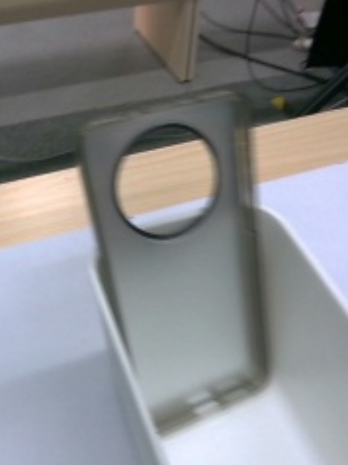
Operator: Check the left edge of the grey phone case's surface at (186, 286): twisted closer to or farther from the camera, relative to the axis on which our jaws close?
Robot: closer to the camera
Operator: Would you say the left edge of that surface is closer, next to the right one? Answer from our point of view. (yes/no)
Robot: yes
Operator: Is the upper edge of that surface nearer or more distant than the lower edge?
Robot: nearer
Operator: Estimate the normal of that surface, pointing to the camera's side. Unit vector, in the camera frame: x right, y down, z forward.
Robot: x=0.44, y=0.28, z=-0.85
